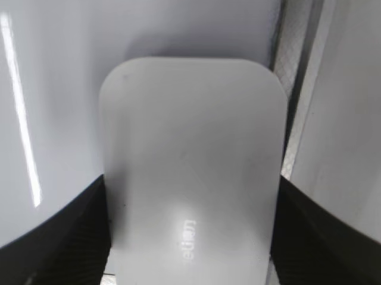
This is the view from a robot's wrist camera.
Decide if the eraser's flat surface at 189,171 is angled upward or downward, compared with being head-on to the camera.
Down.
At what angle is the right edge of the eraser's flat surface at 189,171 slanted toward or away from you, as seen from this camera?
Toward by 1°.
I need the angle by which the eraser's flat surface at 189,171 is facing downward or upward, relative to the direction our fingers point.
Up by 11°.
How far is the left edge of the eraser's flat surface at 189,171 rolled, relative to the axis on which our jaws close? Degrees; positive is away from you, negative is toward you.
2
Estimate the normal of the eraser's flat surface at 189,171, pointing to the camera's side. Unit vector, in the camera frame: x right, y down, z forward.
(-0.01, 0.26, -0.96)
